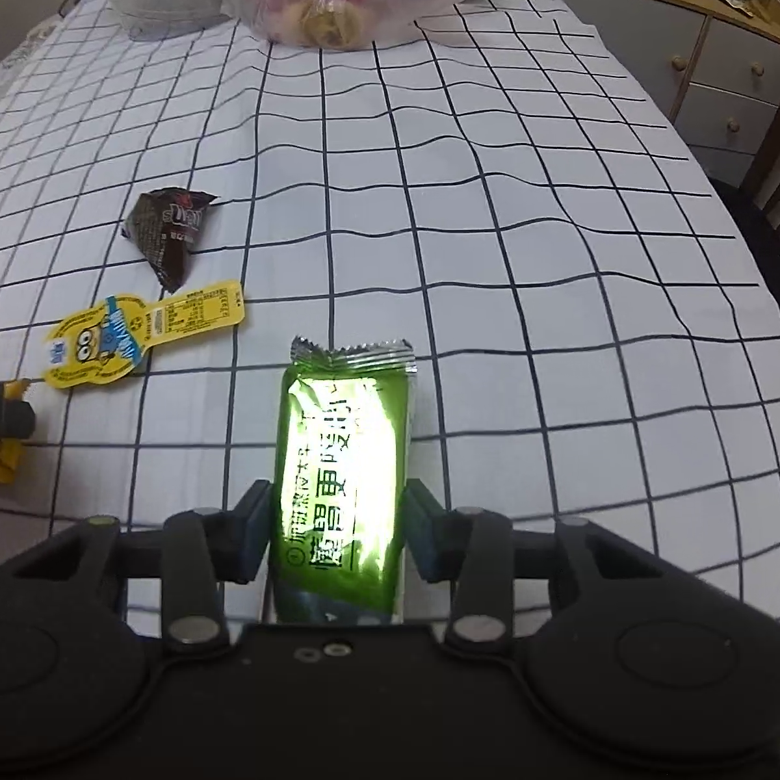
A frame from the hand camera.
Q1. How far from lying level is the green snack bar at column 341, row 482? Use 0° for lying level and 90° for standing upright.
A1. 5 degrees

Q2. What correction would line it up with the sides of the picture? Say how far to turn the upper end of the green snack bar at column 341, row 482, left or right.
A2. turn it 4 degrees left

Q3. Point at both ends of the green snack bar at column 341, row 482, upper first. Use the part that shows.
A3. column 350, row 337 and column 332, row 627

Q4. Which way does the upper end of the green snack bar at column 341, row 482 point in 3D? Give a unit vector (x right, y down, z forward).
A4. (0.03, -0.95, 0.31)

